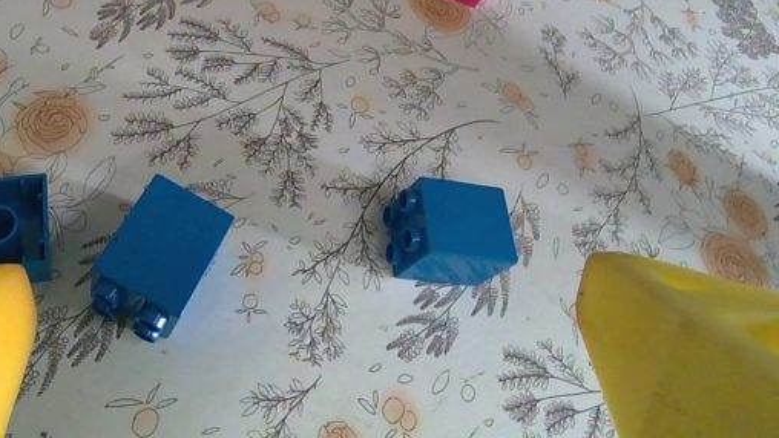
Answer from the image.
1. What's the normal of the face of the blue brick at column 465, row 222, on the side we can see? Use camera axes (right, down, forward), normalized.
[0.41, -0.35, -0.84]
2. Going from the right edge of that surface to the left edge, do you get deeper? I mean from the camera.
nope
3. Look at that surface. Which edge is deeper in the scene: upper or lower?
the upper edge
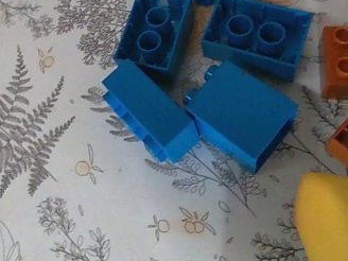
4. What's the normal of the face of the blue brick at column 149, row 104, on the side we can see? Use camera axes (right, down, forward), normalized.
[-0.13, -0.29, -0.95]
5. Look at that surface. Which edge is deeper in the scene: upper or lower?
the upper edge
